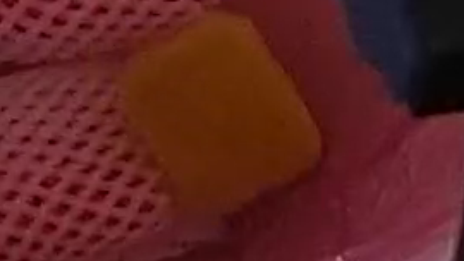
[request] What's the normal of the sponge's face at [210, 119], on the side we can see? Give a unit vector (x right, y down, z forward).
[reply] (0.01, 0.39, -0.92)
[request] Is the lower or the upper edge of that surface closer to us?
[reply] upper
